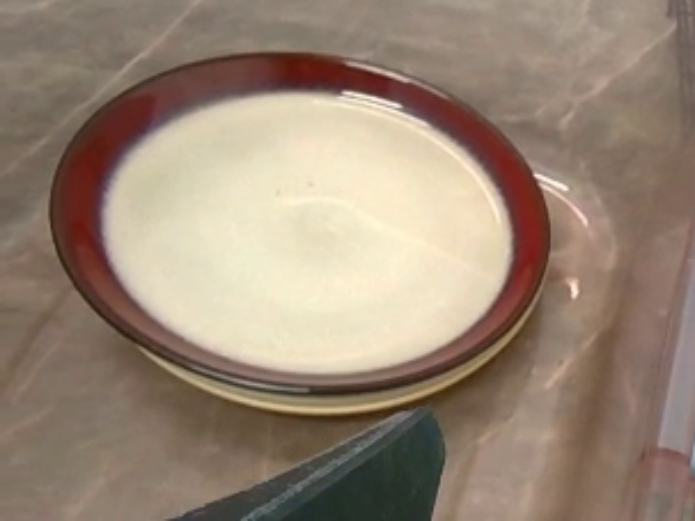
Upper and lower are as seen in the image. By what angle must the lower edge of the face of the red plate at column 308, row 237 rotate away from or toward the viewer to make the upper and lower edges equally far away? Turn it 40 degrees away from the viewer
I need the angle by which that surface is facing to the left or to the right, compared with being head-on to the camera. 0 degrees
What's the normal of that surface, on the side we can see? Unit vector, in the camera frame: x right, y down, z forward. x=0.03, y=-0.63, z=-0.78
